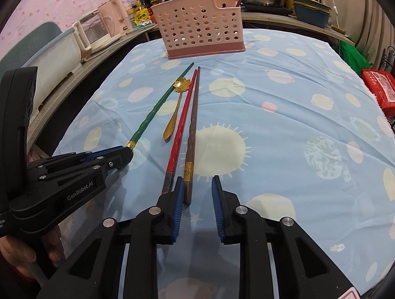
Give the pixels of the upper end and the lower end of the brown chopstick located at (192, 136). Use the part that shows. (198, 67) and (186, 205)
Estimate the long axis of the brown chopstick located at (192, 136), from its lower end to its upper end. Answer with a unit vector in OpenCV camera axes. [0.05, -0.83, 0.56]
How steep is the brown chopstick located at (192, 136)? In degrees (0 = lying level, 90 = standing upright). 1°
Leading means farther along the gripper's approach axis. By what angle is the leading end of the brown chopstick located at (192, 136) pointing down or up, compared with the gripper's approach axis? up by 39°
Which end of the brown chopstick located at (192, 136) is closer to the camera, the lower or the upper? the lower end
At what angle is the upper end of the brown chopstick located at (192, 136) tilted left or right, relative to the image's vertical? right by 5°
